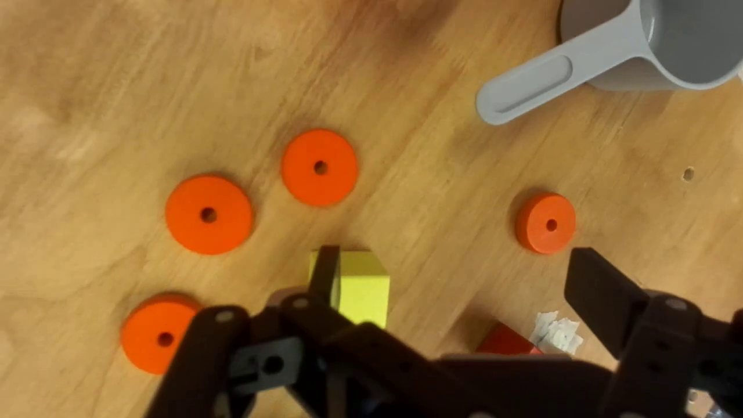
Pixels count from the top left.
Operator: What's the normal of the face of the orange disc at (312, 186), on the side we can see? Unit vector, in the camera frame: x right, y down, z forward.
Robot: (0.29, 0.16, -0.94)
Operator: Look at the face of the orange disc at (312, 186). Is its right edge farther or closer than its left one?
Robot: Farther
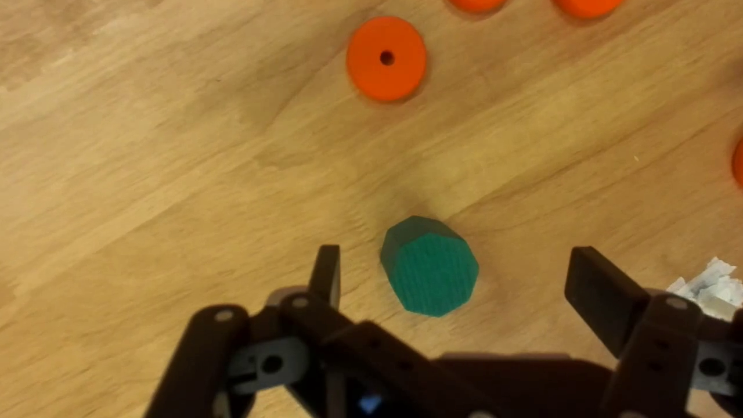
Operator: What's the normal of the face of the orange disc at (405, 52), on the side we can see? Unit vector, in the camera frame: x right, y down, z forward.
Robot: (0.06, 0.15, -0.99)
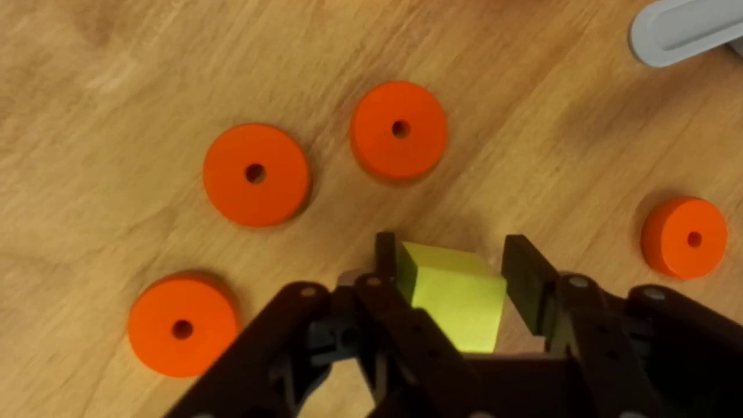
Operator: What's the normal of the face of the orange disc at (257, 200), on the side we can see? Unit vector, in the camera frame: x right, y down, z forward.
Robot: (0.16, 0.10, -0.98)
